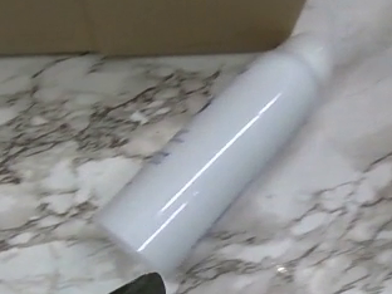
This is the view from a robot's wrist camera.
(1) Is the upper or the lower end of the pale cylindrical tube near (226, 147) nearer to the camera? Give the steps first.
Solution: Ends: upper (324, 43); lower (128, 253)
Axis, lower to upper (right, down, forward): (0.65, -0.69, 0.32)
Result: lower
